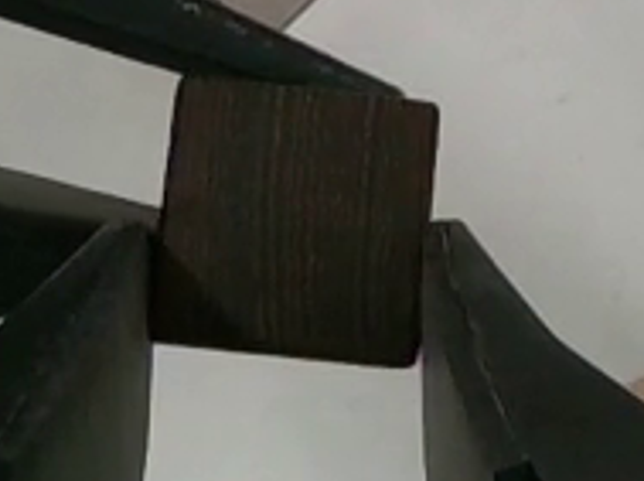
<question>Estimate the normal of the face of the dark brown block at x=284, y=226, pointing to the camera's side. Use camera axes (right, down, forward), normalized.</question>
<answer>[0.05, 0.02, -1.00]</answer>
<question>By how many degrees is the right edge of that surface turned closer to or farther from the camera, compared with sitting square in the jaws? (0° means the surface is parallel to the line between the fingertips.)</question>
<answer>Farther by 4 deg</answer>
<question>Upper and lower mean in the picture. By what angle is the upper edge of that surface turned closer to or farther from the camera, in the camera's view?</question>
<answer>0 deg</answer>
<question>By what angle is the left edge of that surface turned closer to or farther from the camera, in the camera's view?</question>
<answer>Closer by 1 deg</answer>
